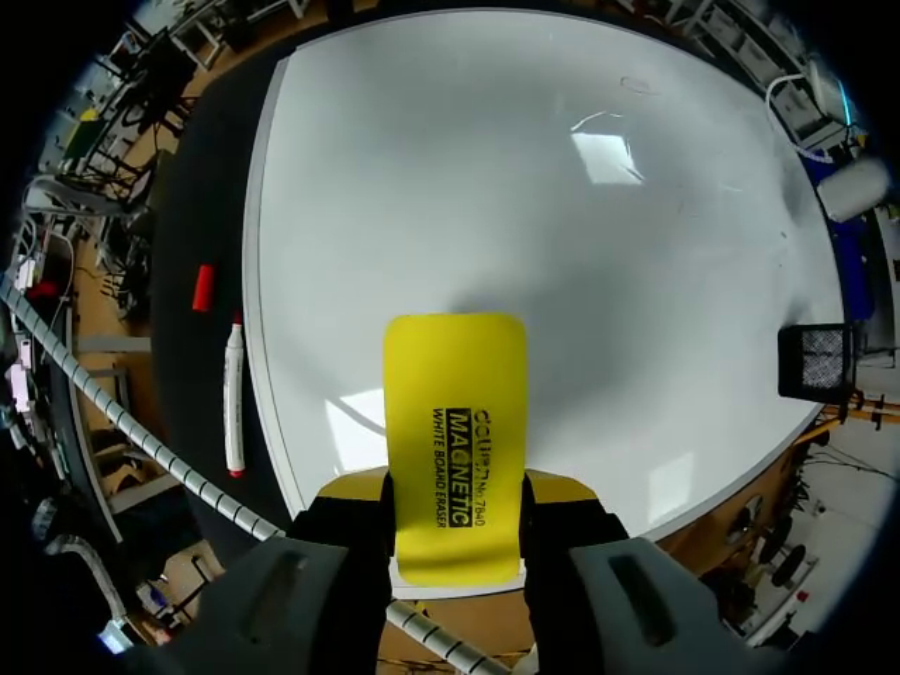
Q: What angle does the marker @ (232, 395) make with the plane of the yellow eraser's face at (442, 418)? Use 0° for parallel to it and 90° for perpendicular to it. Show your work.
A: Ends: upper (238, 314); lower (237, 477)
Axis, lower to upper (right, down, forward): x=0.13, y=-0.99, z=0.04
Other normal: x=-0.04, y=-0.16, z=-0.99
Result: 7 deg
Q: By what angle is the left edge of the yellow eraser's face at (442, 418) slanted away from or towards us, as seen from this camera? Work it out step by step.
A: Normal (right, down, forward): x=-0.04, y=-0.16, z=-0.99
Result: 4 deg away from us
